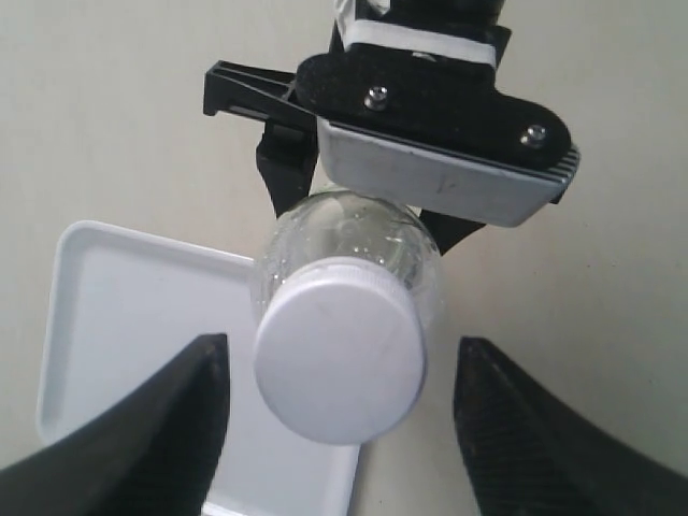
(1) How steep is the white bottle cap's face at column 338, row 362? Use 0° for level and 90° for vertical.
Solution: 7 degrees.
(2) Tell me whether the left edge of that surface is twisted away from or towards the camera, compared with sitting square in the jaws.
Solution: Away.
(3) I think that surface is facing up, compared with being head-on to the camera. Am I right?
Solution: No.
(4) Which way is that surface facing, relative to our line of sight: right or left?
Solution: Left.
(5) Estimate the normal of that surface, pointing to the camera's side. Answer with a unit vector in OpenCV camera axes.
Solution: [-0.17, 0.11, -0.98]
